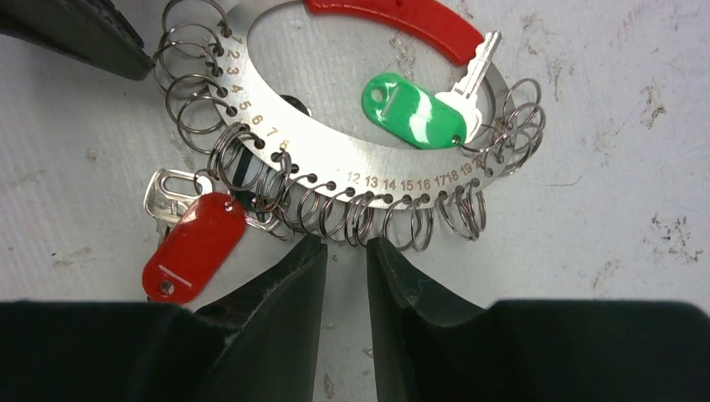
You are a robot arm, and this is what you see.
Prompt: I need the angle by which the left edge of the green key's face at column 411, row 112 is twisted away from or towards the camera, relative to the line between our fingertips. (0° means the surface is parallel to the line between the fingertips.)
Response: 5 deg towards the camera

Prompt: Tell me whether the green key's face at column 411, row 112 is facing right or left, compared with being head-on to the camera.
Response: Right

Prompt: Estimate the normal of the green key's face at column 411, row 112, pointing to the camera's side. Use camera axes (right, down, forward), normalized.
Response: (0.09, 0.05, -0.99)

